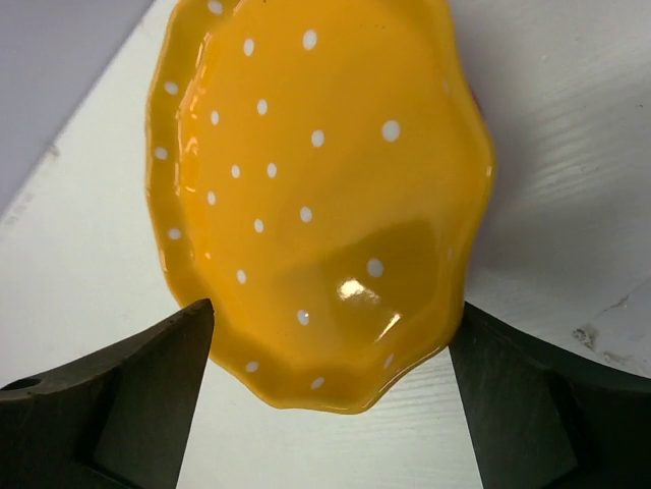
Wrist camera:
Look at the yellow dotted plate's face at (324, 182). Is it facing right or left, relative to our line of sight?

left

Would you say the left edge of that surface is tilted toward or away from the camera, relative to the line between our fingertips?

away from the camera

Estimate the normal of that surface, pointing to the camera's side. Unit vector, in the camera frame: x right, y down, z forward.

x=-0.60, y=0.14, z=-0.79

